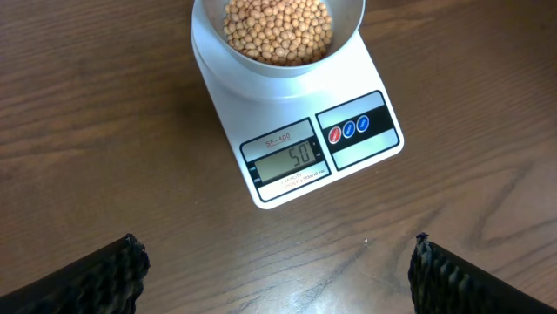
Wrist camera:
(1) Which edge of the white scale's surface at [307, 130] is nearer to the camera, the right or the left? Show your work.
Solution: Normal (right, down, forward): (0.13, -0.04, -0.99)
Result: Left.
